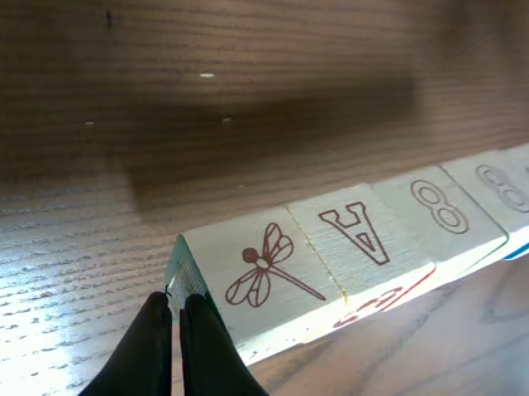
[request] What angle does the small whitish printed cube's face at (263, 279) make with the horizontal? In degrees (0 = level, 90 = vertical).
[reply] 52°
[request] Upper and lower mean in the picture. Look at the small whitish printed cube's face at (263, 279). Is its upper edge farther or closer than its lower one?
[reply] farther
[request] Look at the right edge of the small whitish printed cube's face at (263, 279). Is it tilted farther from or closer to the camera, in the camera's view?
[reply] farther
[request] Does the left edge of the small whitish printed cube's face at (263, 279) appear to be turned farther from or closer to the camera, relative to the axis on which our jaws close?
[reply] closer
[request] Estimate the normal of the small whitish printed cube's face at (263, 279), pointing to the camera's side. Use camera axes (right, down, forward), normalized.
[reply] (0.31, -0.59, -0.75)
